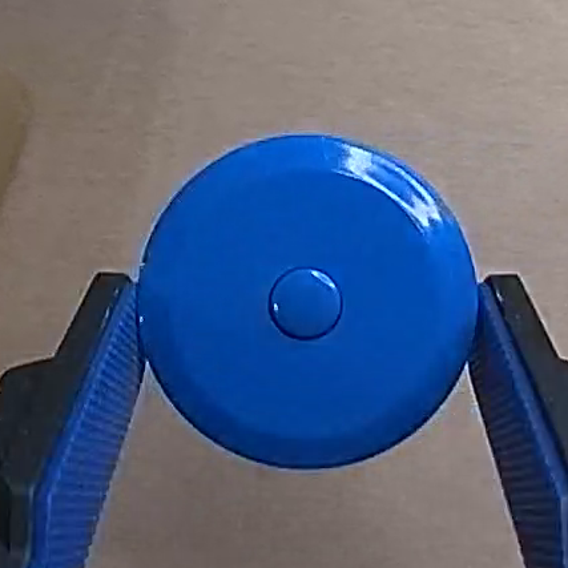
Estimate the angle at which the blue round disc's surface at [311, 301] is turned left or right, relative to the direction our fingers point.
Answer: Left by 4°.
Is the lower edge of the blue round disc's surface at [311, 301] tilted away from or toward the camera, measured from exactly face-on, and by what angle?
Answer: Away by 7°.
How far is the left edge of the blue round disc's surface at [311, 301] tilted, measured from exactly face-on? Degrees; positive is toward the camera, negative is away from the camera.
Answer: -3
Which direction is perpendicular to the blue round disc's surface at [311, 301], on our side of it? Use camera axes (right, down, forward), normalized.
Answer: [-0.08, 0.09, -0.99]
